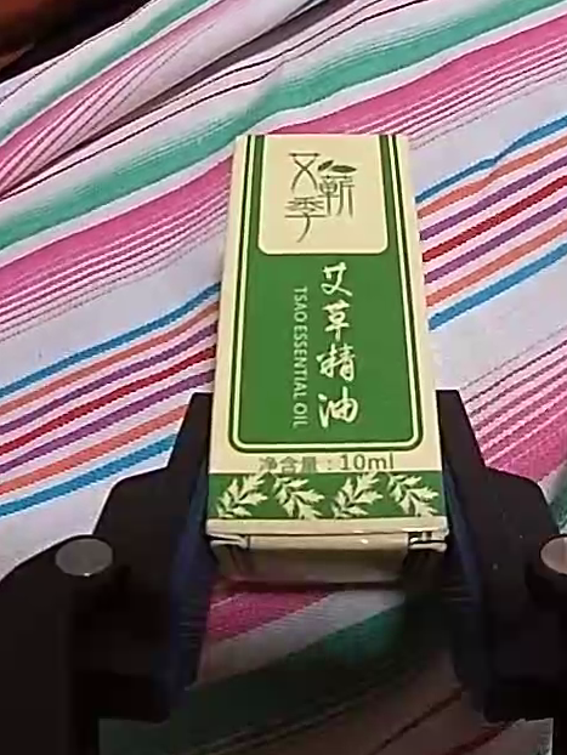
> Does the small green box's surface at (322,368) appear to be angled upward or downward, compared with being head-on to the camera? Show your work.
Normal (right, down, forward): x=-0.04, y=-0.45, z=-0.89
Result: up
